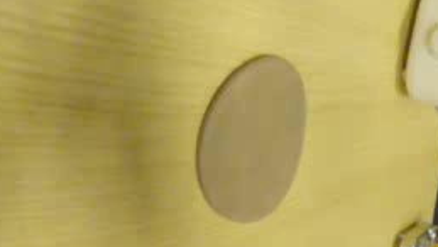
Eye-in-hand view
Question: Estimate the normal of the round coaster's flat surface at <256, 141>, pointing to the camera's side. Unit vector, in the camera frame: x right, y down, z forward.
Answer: x=0.71, y=0.24, z=-0.66

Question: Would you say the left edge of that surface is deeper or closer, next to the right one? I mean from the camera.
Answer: Closer.

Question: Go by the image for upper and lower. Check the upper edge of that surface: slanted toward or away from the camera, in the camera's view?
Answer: Toward.

